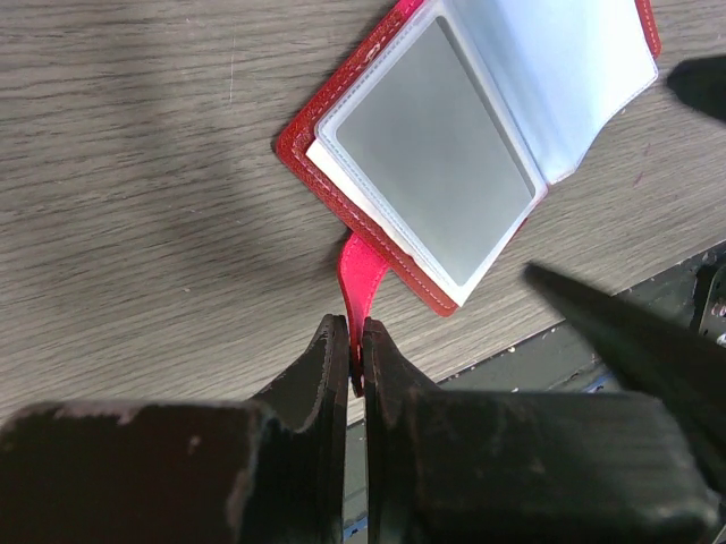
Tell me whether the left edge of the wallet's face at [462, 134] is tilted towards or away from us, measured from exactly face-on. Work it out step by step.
Normal (right, down, forward): (0.46, 0.32, -0.83)
Result: towards us

